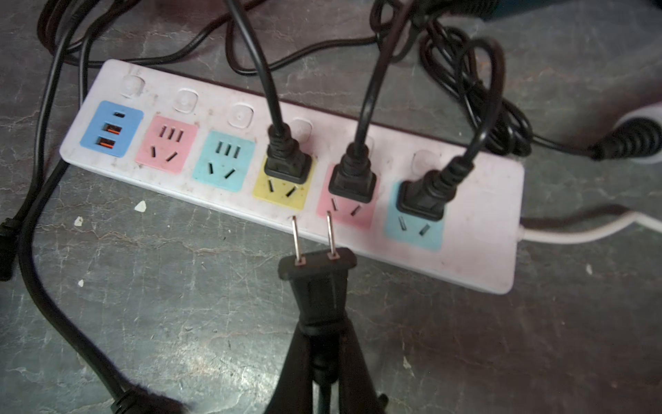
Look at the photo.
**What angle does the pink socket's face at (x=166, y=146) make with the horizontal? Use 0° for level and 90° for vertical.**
0 deg

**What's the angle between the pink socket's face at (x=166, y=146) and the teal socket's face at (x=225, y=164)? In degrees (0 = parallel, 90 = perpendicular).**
0 deg

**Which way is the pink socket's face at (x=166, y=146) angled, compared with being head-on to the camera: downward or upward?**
up

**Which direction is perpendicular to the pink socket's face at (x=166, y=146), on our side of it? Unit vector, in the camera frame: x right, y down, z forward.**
x=-0.02, y=-0.21, z=-0.98

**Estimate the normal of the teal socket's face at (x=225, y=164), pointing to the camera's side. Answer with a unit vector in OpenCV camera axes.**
x=-0.01, y=-0.21, z=-0.98

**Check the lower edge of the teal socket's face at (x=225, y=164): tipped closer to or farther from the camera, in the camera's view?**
closer

